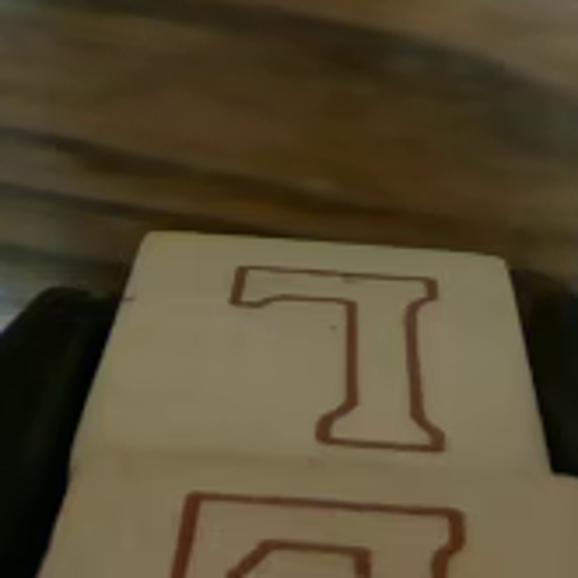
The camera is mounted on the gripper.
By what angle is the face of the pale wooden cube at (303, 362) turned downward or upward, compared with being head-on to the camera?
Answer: 50° upward
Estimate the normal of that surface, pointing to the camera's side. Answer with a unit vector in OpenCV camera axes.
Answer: (0.05, -0.80, -0.60)
